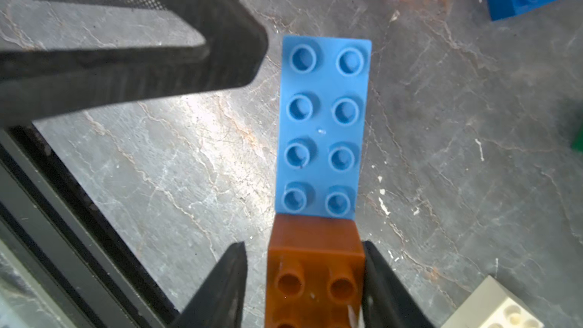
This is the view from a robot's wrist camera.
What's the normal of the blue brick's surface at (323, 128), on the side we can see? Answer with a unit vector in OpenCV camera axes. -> [-0.08, 0.36, -0.93]
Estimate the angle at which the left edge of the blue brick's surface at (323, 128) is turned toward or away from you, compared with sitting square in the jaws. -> 2 degrees away
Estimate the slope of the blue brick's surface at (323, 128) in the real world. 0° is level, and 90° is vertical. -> 1 degree
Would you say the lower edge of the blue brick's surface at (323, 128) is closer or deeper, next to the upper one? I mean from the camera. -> Deeper
